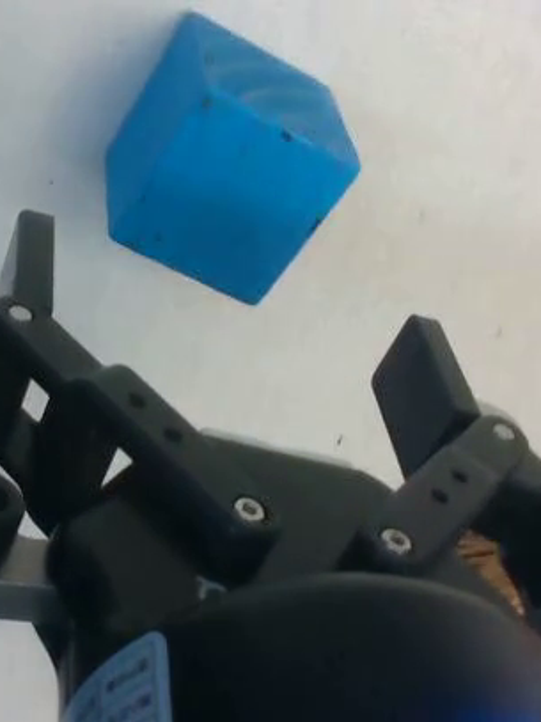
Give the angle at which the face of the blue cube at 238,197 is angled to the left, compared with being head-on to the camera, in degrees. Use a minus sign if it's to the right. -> -8
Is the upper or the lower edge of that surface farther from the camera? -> lower
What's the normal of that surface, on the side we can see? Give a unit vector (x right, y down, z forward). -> (0.14, 0.65, -0.75)
